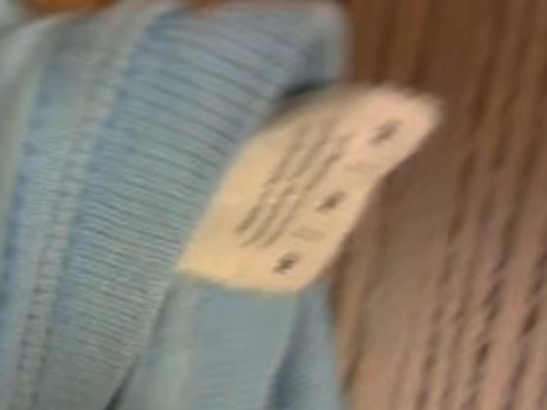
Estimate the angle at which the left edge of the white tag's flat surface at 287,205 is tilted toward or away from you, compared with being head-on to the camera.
26° toward
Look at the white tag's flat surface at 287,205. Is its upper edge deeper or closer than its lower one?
Closer
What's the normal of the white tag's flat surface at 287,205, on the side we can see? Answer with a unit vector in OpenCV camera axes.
x=0.40, y=0.25, z=-0.88
